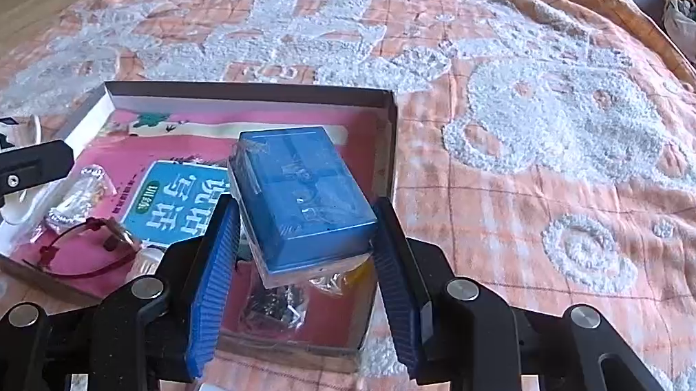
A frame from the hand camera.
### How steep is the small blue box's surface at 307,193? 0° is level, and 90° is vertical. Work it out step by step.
Normal (right, down, forward): x=0.08, y=-0.56, z=-0.83
Up: x=-0.05, y=-0.65, z=-0.76
Result: 10°

